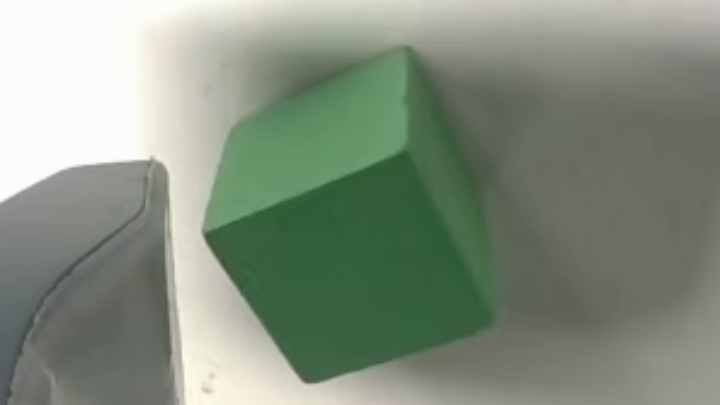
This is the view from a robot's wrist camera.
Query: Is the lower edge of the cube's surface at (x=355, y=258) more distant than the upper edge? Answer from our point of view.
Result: Yes
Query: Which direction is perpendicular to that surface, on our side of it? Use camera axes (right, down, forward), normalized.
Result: [-0.04, 0.52, -0.85]
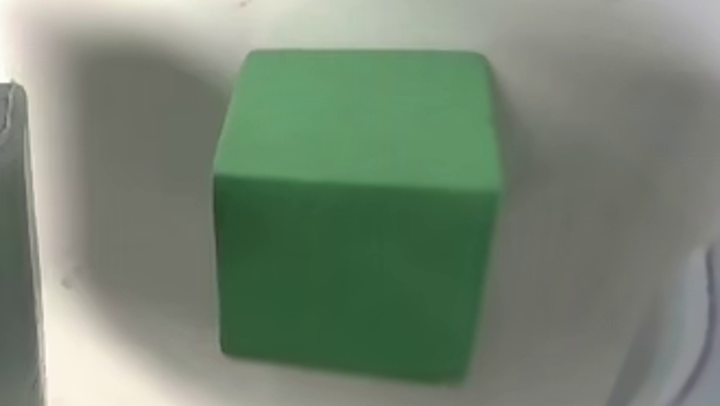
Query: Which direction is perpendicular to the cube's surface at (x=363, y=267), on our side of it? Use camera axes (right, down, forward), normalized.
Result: [-0.03, 0.56, -0.83]
